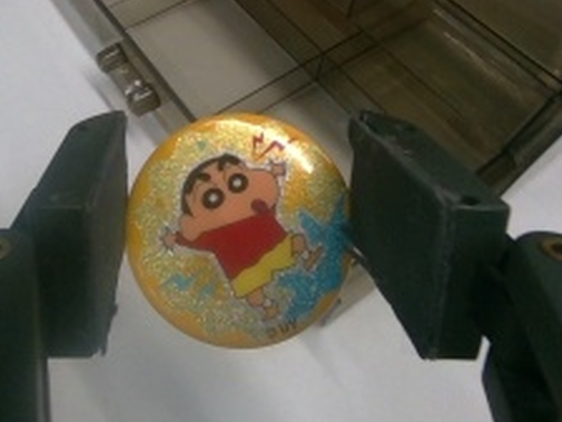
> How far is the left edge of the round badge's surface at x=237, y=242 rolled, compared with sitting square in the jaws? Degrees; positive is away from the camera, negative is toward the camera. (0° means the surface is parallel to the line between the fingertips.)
3
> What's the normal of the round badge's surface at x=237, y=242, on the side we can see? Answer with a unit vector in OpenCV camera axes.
[0.12, -0.02, -0.99]
